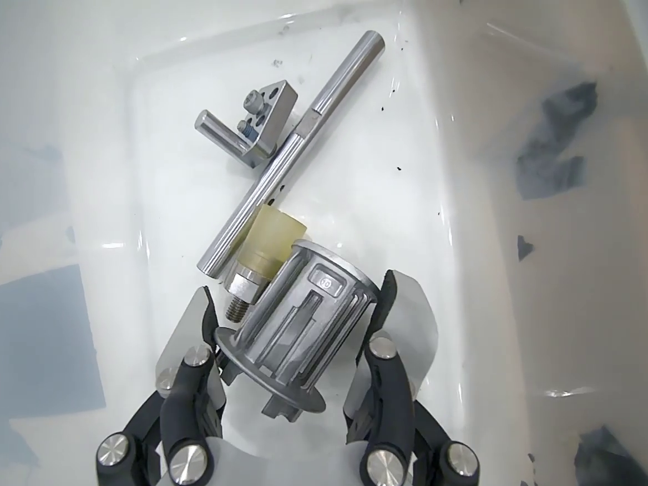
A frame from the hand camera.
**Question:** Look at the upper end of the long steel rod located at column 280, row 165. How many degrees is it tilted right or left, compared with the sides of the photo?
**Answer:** Right by 36°

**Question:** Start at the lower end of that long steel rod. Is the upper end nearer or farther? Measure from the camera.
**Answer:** Farther

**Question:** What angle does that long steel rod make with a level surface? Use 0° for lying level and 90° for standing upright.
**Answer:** 1°

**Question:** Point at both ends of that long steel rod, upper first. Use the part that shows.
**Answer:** column 378, row 33 and column 202, row 272

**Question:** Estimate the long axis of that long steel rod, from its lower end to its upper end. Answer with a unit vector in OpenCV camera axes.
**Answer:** [0.60, -0.79, 0.09]

